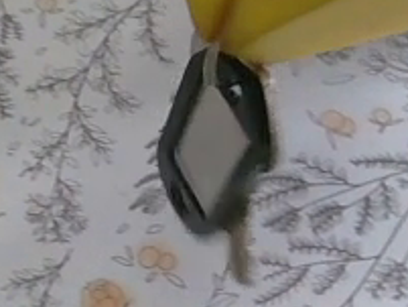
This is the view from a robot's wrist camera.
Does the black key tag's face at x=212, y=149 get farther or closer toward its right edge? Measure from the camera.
closer
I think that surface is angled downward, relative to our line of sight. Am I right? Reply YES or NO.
YES
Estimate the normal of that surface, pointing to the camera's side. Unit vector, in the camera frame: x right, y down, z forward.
x=-0.79, y=0.37, z=-0.48
